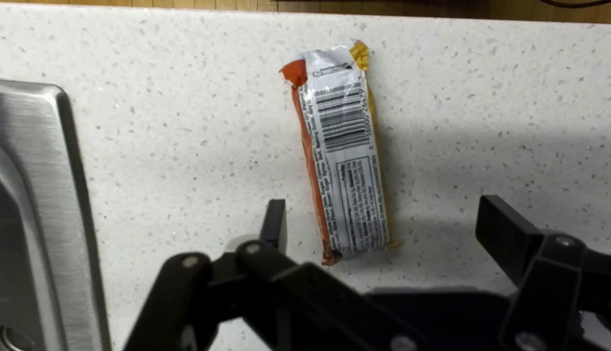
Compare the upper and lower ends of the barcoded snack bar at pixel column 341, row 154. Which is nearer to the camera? upper
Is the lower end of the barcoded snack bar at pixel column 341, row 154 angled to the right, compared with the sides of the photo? yep
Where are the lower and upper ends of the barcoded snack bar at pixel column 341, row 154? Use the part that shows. column 358, row 261 and column 324, row 45
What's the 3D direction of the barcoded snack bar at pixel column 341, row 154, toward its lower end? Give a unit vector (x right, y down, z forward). x=0.17, y=0.96, z=0.21
